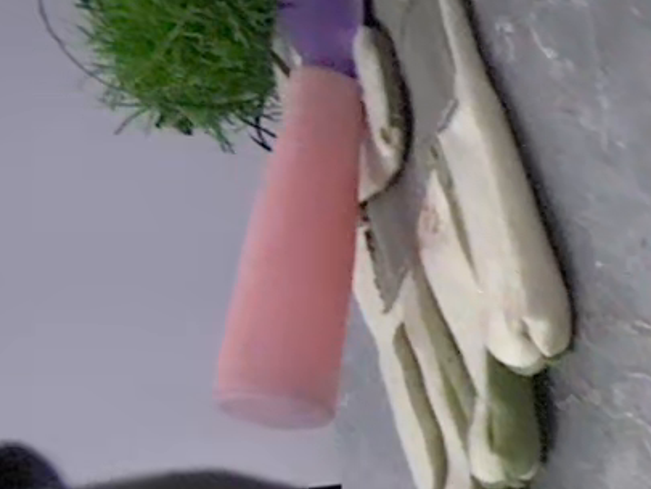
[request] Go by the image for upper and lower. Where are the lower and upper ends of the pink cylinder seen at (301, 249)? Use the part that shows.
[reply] (272, 427) and (331, 70)
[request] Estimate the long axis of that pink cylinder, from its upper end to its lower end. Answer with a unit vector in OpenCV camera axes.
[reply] [-0.16, 0.86, -0.49]
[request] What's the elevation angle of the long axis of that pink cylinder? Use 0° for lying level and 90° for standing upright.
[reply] 19°
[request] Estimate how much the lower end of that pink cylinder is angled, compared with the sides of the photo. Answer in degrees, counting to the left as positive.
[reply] 9
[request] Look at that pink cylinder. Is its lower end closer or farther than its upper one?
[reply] closer
